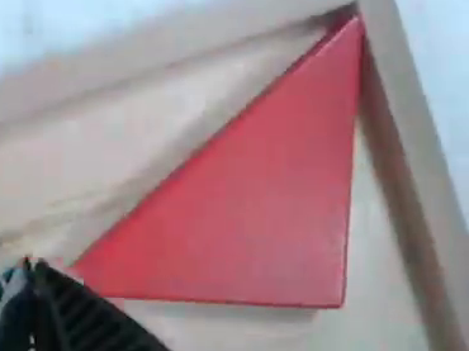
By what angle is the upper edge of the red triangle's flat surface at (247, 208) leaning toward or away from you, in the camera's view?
7° toward
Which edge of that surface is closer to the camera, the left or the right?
Left
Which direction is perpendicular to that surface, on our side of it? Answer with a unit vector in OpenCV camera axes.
x=0.43, y=0.06, z=-0.90
